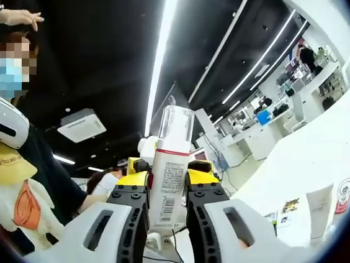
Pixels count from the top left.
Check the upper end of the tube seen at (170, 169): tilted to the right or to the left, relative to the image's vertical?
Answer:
To the right.
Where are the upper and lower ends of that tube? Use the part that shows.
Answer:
(179, 106) and (159, 231)
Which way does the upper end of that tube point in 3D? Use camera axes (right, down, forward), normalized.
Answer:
(0.14, -0.99, 0.08)
